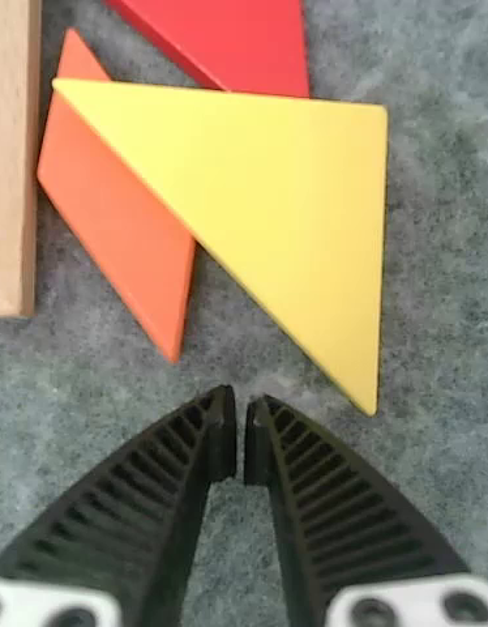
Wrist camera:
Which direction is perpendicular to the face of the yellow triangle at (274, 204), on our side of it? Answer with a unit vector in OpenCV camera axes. (0.12, -0.01, -0.99)
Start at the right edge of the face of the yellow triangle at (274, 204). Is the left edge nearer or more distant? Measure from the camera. nearer
